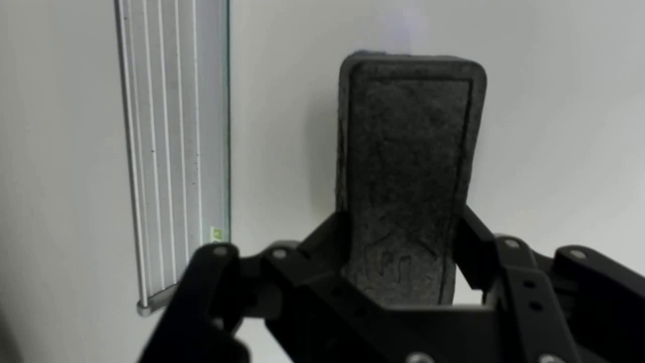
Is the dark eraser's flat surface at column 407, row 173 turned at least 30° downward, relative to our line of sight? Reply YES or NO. NO
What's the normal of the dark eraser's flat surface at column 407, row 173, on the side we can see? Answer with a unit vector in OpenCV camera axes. (-0.03, 0.32, -0.95)
